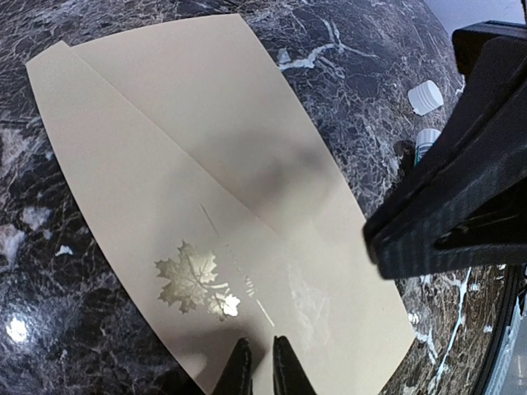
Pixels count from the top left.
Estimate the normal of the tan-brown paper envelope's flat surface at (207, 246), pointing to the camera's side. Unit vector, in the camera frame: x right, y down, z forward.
[0.46, -0.23, -0.86]

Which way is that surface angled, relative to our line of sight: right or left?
right

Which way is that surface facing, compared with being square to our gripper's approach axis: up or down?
up

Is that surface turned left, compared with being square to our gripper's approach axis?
nope

